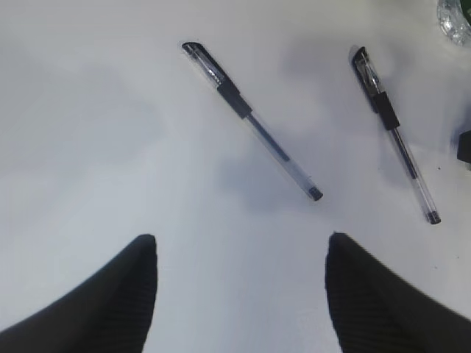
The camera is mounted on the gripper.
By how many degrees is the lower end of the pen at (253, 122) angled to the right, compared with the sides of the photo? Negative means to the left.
39

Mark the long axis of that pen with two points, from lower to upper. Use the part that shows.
(317, 200) and (187, 40)

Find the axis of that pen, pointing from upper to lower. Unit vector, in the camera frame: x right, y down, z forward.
x=0.64, y=0.76, z=0.15

